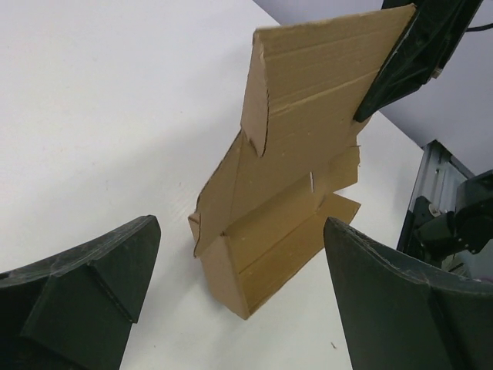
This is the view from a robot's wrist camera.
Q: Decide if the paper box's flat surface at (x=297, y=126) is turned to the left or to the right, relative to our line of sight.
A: Right.
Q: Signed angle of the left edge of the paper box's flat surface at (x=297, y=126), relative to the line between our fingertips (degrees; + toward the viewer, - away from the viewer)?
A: 46
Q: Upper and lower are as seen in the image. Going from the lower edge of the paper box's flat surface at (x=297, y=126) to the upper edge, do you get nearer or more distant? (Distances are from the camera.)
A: Nearer.
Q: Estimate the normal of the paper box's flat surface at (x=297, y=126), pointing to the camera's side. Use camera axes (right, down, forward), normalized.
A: x=0.70, y=0.57, z=-0.42
